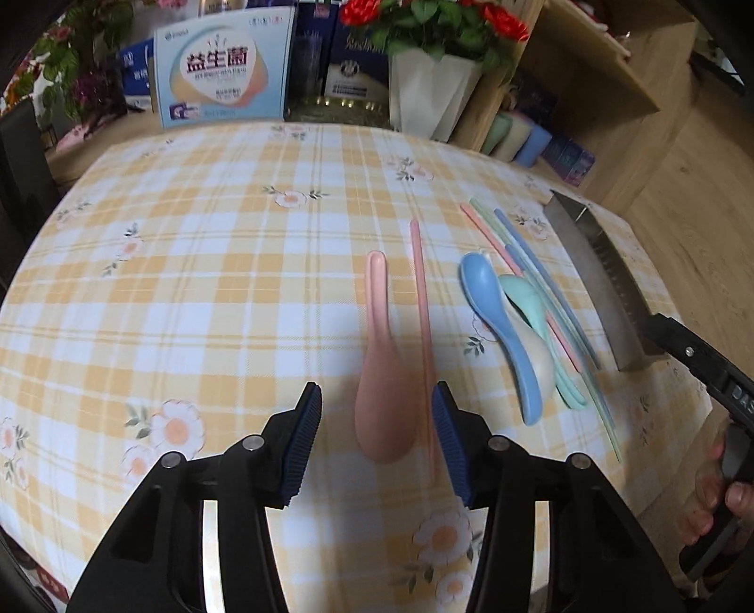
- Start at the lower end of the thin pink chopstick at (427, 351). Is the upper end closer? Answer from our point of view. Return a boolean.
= False
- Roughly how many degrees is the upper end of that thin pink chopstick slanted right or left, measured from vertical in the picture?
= Left by 4°.
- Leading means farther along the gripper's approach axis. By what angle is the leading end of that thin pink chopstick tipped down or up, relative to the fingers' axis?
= Up by 42°.
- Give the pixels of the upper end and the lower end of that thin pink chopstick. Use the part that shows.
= (414, 219) and (432, 484)
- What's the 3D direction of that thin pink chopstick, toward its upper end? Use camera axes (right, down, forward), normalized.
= x=0.02, y=-0.82, z=0.57
